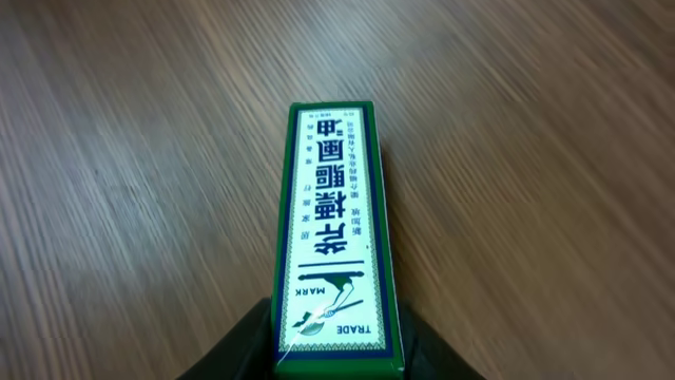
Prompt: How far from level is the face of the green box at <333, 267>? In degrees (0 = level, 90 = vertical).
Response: 31 deg

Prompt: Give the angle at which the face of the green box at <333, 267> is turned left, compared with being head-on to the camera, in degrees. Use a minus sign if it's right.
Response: 4

